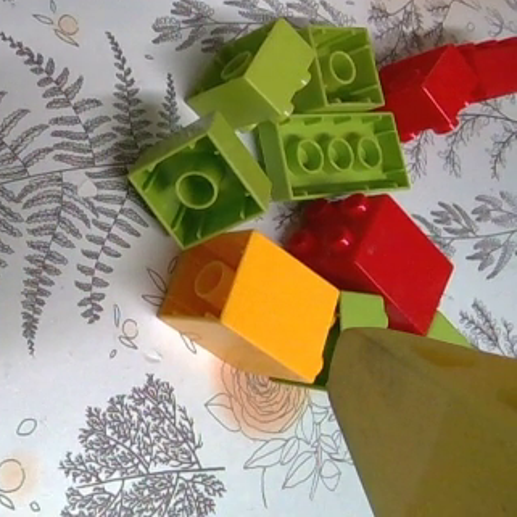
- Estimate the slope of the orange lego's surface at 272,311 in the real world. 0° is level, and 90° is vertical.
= 1°
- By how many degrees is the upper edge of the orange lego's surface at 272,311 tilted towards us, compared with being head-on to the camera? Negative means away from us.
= 0
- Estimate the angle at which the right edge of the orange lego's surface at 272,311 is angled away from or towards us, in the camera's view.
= away from us by 43°
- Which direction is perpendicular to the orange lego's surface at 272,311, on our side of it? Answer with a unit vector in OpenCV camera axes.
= x=0.67, y=-0.06, z=-0.74
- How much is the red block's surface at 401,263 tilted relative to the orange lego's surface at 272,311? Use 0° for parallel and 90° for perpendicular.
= 1°
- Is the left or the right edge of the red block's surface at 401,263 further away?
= the right edge
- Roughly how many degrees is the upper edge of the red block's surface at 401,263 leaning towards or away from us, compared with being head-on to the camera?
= away from us by 8°
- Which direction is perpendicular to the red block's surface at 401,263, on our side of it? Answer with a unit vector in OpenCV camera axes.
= x=0.67, y=-0.07, z=-0.74
